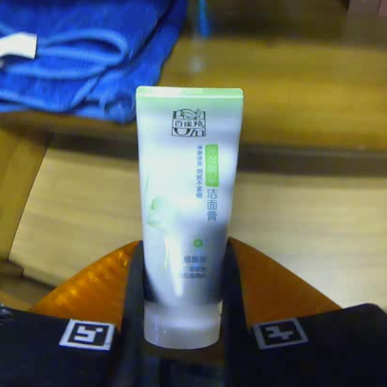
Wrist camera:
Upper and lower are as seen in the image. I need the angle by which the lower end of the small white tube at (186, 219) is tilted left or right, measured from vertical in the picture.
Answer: 4° left
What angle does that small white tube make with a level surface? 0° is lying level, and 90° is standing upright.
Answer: 24°
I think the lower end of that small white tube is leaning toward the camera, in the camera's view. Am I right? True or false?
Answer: false
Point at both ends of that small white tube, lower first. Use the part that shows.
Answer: (175, 348) and (195, 87)
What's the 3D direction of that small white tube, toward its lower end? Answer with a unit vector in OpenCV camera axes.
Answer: (-0.06, 0.98, 0.19)
